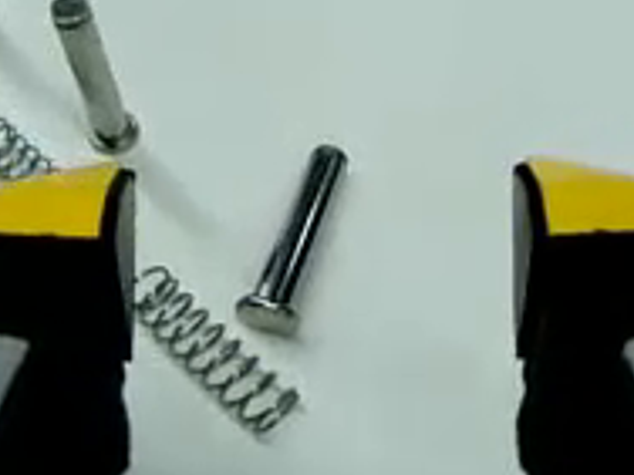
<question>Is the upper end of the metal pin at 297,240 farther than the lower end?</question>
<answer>yes</answer>
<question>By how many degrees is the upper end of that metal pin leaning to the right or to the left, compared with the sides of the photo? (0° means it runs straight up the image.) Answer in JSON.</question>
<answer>{"direction": "right", "degrees": 22}</answer>
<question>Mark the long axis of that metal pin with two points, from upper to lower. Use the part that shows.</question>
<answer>333,147 and 259,331</answer>
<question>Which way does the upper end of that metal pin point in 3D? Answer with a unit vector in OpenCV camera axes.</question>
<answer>x=0.29, y=-0.82, z=0.49</answer>
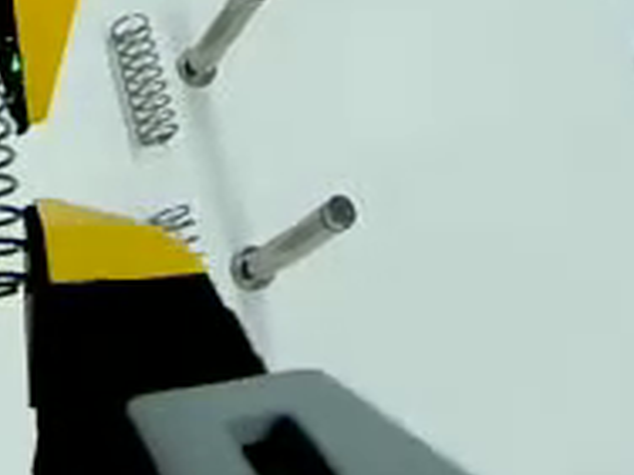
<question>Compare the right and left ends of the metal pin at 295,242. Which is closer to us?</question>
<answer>right</answer>
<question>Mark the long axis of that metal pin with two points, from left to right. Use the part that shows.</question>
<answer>234,279 and 354,203</answer>
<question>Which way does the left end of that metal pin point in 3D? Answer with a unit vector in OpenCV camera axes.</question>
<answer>x=-0.52, y=0.32, z=0.79</answer>
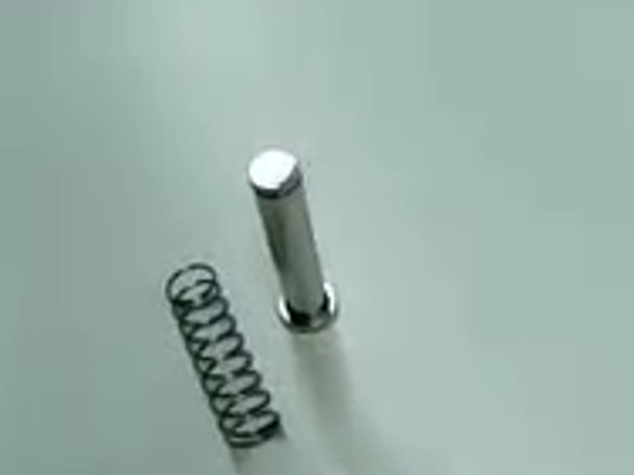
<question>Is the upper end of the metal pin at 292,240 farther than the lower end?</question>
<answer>no</answer>
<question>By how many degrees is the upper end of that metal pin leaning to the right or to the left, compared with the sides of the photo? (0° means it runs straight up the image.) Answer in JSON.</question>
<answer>{"direction": "left", "degrees": 14}</answer>
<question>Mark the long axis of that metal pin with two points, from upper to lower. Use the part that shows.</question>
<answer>270,150 and 316,330</answer>
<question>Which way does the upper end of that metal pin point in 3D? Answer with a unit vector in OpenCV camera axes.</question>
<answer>x=-0.12, y=-0.59, z=-0.80</answer>
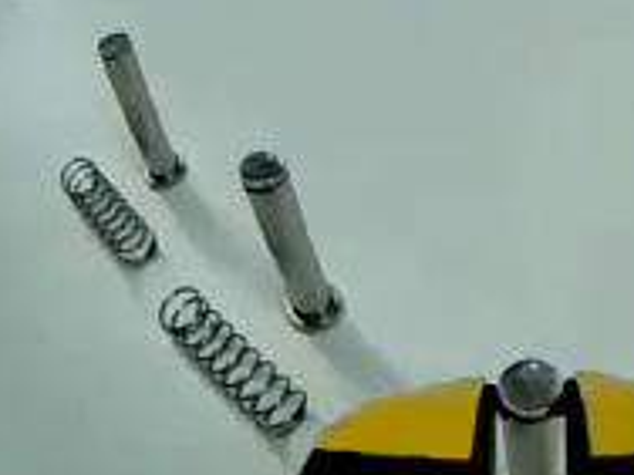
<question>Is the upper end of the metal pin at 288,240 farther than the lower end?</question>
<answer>no</answer>
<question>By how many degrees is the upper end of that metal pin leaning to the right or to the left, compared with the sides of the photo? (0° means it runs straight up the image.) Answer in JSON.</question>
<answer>{"direction": "left", "degrees": 20}</answer>
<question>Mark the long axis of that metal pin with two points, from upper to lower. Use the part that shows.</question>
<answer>257,152 and 323,327</answer>
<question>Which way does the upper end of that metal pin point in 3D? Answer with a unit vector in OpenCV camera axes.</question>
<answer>x=-0.20, y=-0.63, z=-0.75</answer>
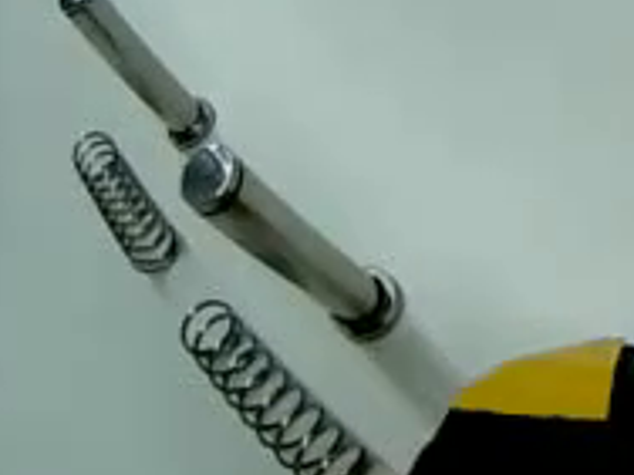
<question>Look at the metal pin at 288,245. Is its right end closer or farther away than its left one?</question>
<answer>farther away</answer>
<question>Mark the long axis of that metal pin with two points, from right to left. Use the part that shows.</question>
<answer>395,324 and 187,158</answer>
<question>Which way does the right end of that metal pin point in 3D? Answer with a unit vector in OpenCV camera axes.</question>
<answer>x=0.49, y=0.40, z=0.78</answer>
